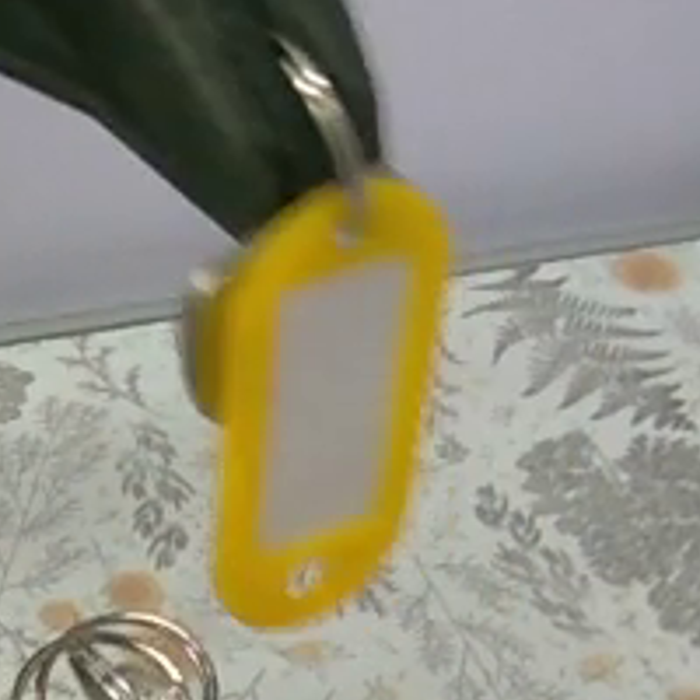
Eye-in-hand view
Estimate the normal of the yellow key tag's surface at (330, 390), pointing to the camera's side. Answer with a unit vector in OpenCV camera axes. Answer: (0.54, 0.39, -0.75)
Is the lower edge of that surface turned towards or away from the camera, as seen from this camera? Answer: Away
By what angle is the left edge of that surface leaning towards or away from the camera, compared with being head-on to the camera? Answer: Towards by 35 degrees
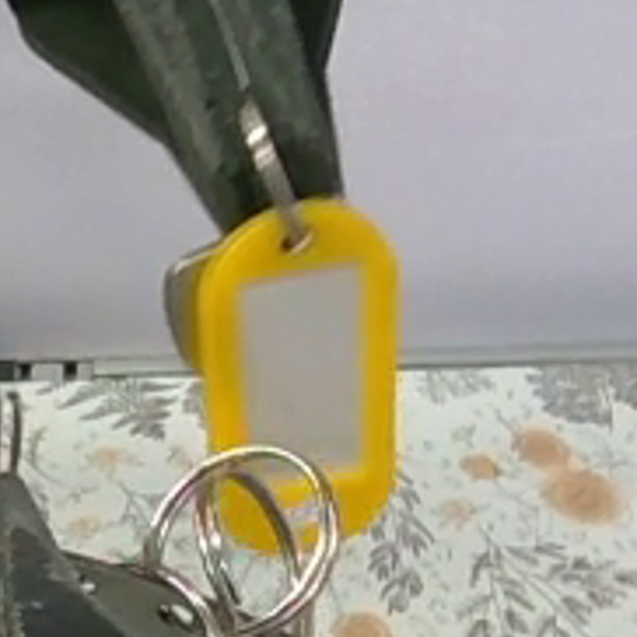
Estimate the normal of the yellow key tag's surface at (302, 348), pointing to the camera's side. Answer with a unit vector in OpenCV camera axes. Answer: (0.31, 0.39, -0.87)
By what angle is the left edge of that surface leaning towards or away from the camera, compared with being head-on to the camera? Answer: Towards by 19 degrees
